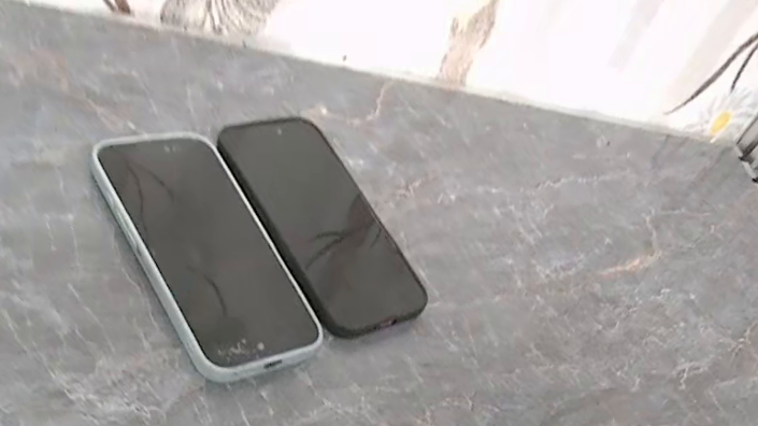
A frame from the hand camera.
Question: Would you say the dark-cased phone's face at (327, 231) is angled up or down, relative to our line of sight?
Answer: Up.

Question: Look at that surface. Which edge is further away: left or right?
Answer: The right edge.

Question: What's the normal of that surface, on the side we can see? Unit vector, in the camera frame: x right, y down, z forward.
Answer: (0.41, -0.70, -0.58)

